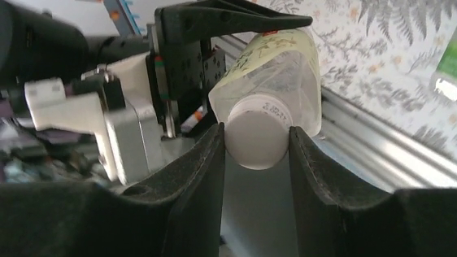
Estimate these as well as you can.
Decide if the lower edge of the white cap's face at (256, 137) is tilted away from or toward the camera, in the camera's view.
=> Away
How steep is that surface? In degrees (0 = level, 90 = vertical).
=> 52°
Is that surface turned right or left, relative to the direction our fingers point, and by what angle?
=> Left by 2°
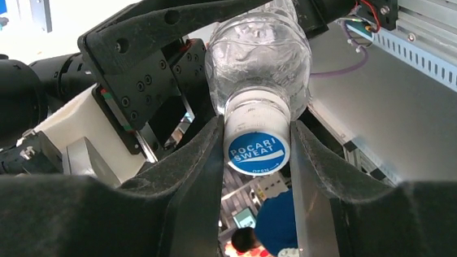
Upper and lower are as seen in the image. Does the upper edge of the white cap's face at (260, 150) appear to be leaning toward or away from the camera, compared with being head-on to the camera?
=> Toward
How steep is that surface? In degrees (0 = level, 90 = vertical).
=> 68°
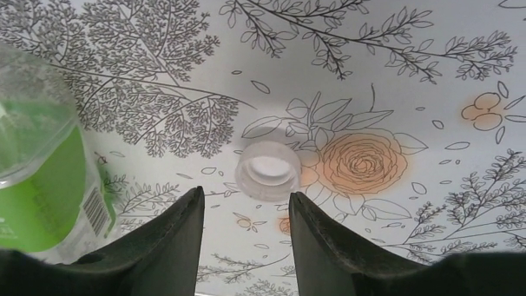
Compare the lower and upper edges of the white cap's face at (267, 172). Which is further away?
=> Lower
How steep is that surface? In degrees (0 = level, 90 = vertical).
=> 2°
